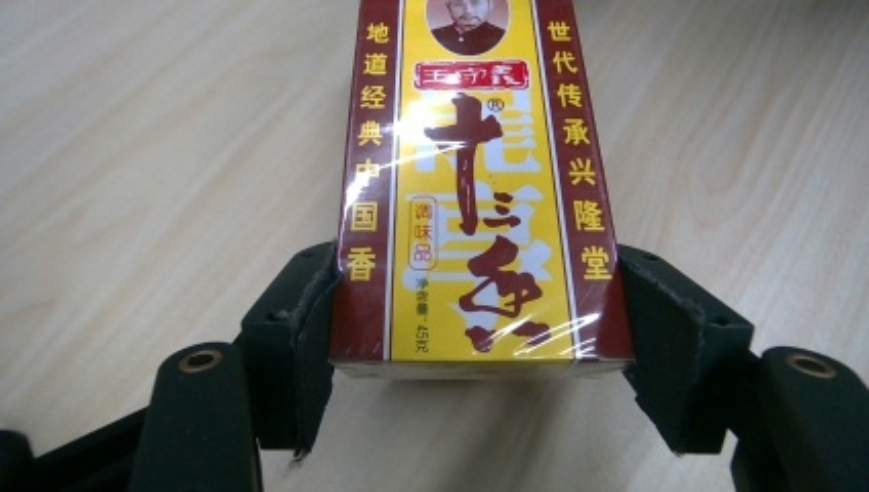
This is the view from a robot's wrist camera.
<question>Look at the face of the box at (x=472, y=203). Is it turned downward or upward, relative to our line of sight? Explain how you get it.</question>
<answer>Normal (right, down, forward): [-0.02, -0.34, -0.94]
Result: upward</answer>
